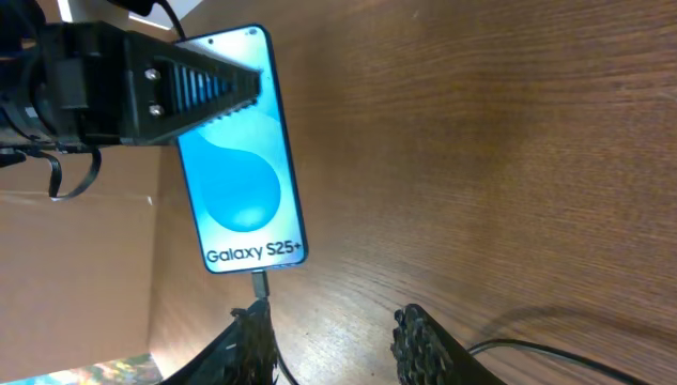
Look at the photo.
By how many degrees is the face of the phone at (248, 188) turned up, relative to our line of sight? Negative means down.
-3
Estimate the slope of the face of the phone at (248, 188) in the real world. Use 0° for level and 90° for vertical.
49 degrees
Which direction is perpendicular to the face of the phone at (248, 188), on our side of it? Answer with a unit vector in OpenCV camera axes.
(0.00, 0.06, -1.00)
